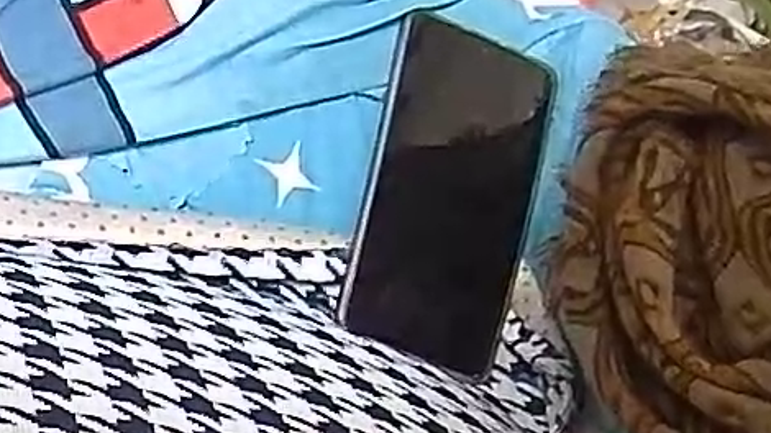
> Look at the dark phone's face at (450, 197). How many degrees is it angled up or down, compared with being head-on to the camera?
Up by 6 degrees
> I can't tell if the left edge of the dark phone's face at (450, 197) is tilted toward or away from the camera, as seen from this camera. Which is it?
Toward
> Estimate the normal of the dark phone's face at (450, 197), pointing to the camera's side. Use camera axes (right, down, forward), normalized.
[0.30, -0.08, -0.95]
